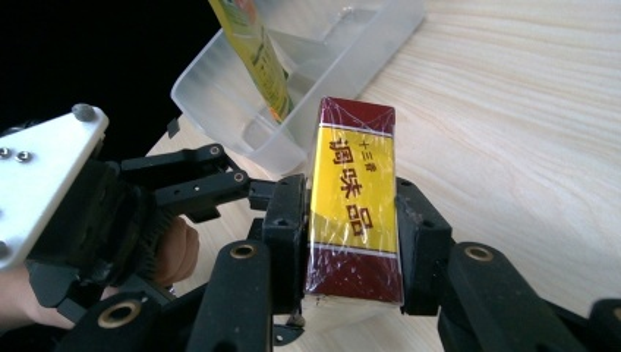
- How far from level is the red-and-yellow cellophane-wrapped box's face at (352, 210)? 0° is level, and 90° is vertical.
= 41 degrees.
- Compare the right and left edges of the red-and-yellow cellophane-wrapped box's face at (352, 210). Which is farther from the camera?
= Right.
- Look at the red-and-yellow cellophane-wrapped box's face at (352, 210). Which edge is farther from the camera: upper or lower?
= Upper.
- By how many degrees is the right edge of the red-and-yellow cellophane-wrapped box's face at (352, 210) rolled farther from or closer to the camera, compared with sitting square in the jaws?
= 7 degrees farther.
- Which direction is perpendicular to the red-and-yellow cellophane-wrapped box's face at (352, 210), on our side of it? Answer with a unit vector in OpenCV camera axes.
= [0.13, -0.47, -0.87]
